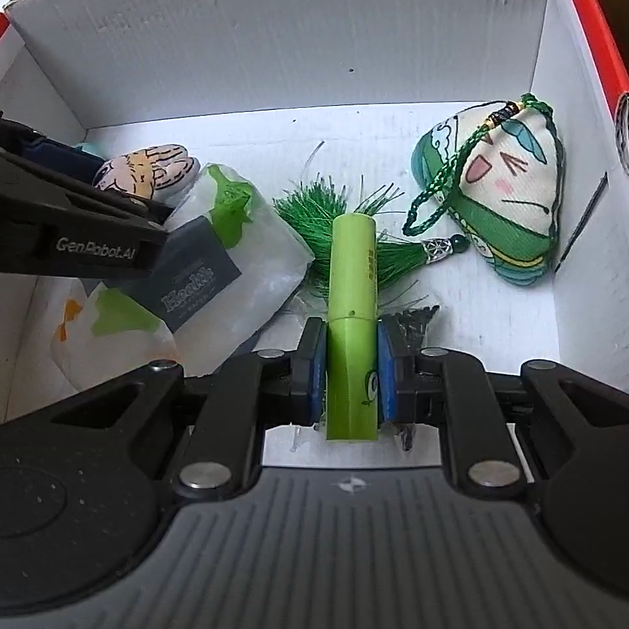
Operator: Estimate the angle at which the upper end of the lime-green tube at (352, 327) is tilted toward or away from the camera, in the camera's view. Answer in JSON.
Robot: {"direction": "away", "degrees": 22}
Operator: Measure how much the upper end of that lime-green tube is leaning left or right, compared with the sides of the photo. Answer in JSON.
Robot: {"direction": "right", "degrees": 1}
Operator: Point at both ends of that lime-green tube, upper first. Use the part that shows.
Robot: (354, 212) and (350, 441)
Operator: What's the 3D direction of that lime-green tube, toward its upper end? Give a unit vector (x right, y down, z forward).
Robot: [0.05, -0.92, 0.38]
